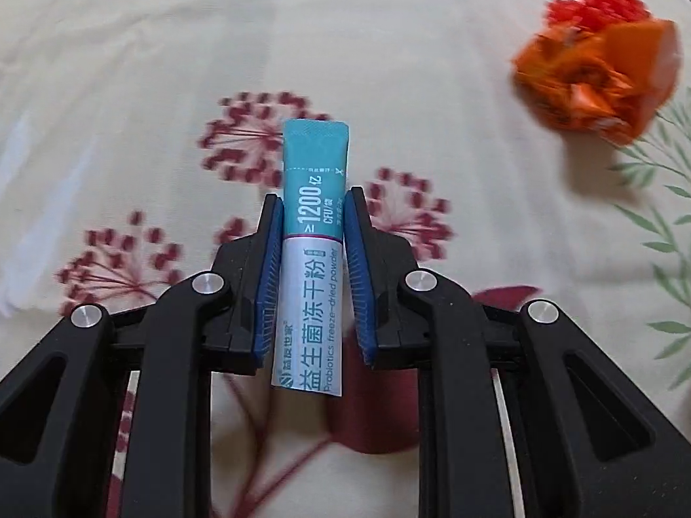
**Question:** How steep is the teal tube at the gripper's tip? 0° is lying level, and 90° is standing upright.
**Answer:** 1°

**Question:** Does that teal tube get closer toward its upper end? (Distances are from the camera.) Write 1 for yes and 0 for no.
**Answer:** 0

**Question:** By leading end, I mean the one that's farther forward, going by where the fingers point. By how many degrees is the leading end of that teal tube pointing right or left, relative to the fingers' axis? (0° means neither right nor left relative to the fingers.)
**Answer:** 2° right

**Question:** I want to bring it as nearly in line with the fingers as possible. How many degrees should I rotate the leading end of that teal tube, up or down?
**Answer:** Turn it 33° down

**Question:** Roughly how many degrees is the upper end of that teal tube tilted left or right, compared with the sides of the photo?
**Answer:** 2° right

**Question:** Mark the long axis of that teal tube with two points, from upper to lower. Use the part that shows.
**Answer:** x=316, y=120 and x=307, y=395

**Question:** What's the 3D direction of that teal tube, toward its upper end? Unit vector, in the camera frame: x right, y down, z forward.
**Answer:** x=-0.01, y=-0.94, z=0.34

